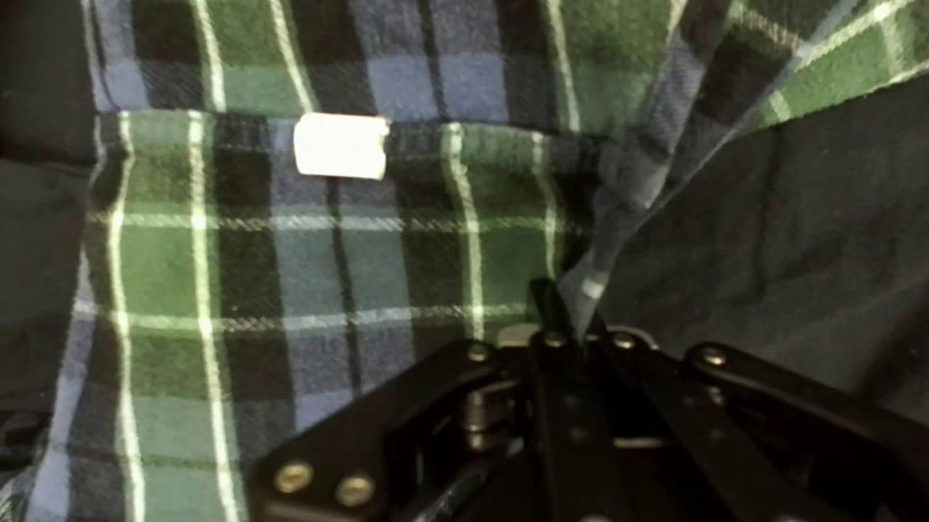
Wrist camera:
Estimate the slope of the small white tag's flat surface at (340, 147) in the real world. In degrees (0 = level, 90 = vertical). 12°
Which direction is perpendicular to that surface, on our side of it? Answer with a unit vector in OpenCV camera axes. [0.01, 0.18, -0.98]
